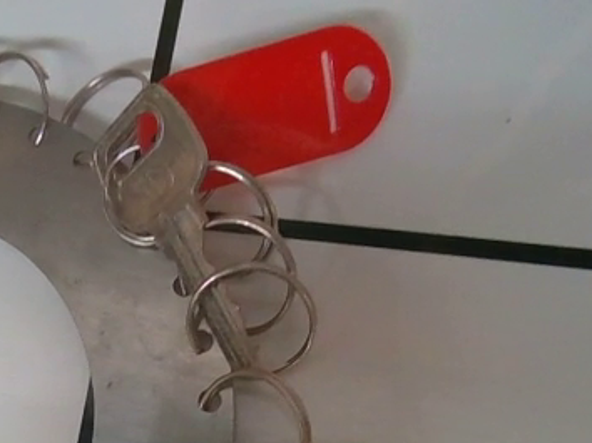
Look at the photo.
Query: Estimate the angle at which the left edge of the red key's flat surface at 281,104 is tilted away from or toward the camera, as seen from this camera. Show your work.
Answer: Normal (right, down, forward): [0.22, 0.20, -0.96]
Result: Toward the camera by 11 deg
